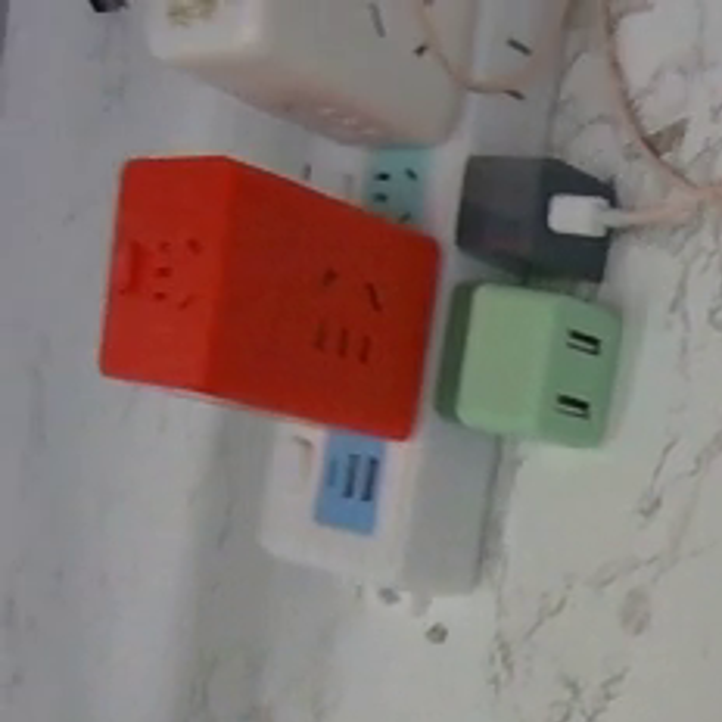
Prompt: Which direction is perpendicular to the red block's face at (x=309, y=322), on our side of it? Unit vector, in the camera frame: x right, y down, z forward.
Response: x=0.52, y=0.04, z=-0.85

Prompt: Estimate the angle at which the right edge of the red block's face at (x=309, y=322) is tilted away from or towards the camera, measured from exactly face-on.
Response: 30 deg away.

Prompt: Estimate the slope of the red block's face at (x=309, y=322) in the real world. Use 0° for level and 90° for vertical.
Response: 88 deg.

